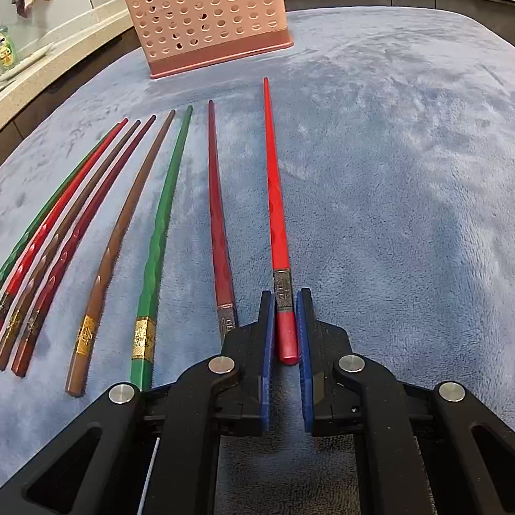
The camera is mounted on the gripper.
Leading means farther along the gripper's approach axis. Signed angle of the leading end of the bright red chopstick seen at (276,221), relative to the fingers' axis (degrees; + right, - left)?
-6
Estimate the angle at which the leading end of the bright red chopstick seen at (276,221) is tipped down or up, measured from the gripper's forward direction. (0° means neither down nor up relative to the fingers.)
31° up
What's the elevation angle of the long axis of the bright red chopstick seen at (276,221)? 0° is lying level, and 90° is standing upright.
1°
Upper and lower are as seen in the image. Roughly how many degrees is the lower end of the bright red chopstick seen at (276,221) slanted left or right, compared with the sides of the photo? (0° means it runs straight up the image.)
5° right
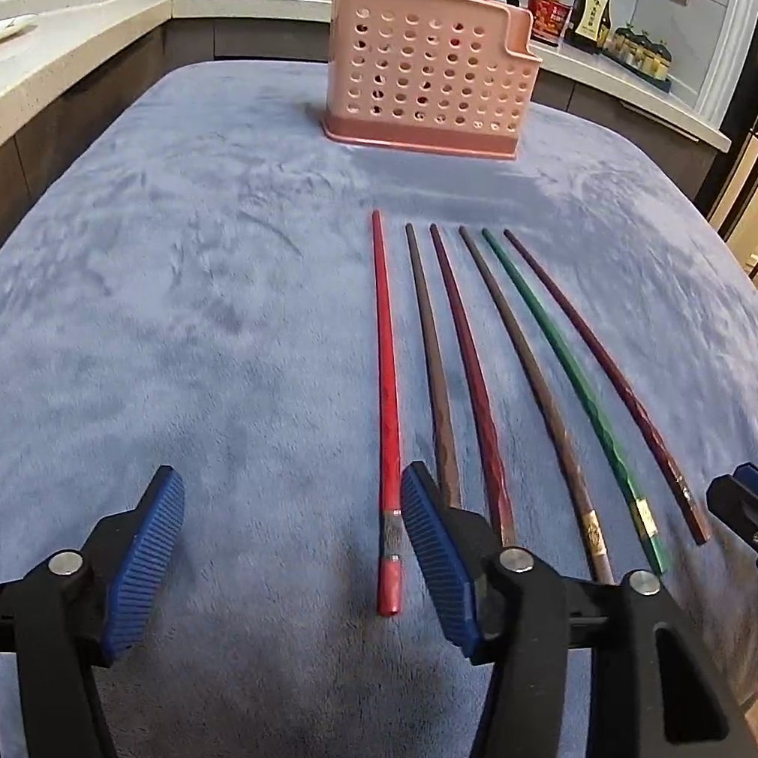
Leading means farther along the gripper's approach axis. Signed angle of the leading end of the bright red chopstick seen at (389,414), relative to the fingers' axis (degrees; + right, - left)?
7
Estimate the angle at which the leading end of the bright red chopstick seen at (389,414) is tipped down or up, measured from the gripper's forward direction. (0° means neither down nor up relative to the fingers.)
34° up
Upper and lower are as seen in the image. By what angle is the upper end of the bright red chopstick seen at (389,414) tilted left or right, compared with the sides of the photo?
2° left
